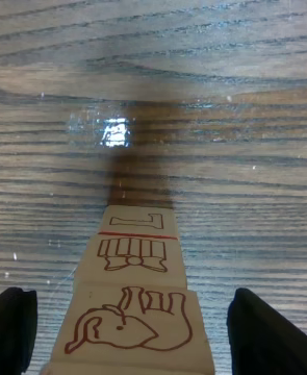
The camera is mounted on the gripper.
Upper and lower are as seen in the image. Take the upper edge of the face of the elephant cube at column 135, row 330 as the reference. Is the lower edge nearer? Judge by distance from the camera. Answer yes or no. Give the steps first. Normal (right, down, forward): x=0.06, y=-0.96, z=-0.27
Result: Yes
